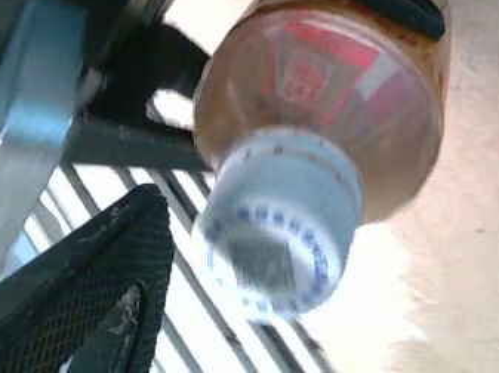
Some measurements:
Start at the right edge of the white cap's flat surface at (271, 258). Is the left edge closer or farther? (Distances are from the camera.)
Farther
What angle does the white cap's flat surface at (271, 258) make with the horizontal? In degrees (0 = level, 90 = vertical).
19°
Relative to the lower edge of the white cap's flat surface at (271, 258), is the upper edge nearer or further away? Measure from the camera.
Nearer
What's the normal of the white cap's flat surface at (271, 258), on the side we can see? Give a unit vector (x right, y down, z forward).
(-0.29, 0.53, -0.80)
